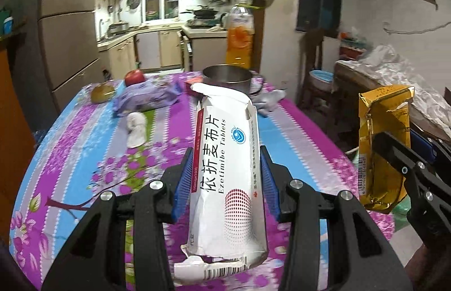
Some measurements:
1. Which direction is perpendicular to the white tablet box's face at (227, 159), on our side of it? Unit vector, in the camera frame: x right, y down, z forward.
(0.36, -0.46, -0.81)
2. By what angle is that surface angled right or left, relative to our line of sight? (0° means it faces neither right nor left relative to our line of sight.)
right by 24 degrees
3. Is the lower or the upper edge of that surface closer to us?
lower
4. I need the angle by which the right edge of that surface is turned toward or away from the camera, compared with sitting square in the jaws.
away by 21 degrees
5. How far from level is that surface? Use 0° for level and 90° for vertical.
25 degrees
